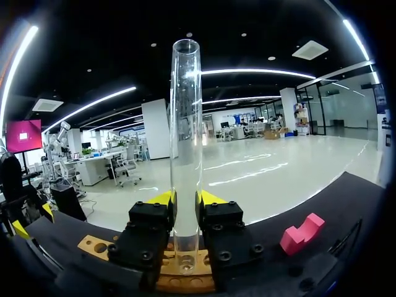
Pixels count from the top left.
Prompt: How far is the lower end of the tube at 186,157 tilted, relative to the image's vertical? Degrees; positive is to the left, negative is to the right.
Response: 0

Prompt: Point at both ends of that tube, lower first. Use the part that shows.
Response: 188,274 and 186,39

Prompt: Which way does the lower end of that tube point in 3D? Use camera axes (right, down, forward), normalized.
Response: (0.00, 1.00, 0.04)

